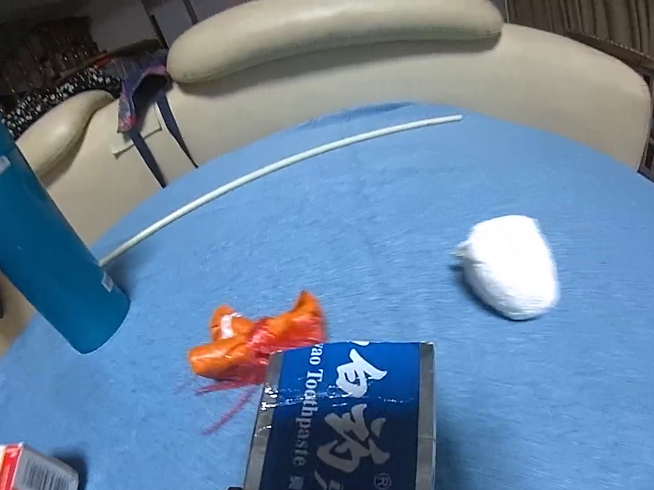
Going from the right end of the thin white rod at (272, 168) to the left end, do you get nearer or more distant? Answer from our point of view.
nearer
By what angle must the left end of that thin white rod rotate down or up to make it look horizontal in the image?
turn it 22° up
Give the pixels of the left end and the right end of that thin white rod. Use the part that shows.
(99, 265) and (462, 117)
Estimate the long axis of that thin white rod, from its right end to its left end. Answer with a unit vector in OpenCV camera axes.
(-0.88, 0.41, -0.25)
